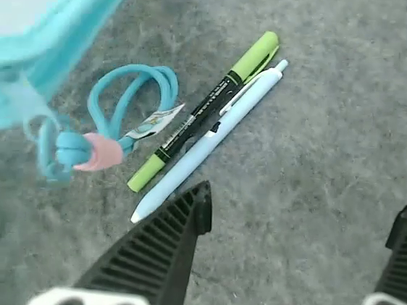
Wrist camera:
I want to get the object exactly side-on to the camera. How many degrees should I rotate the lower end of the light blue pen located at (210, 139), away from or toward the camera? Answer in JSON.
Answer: {"turn": "away", "degrees": 5}
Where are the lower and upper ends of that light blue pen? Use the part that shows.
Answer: (132, 222) and (284, 59)
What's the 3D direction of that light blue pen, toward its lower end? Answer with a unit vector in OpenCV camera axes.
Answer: (-0.68, 0.73, -0.04)
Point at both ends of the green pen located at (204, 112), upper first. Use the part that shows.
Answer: (278, 36) and (130, 188)
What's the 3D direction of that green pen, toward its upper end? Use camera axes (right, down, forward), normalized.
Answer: (0.69, -0.73, 0.05)
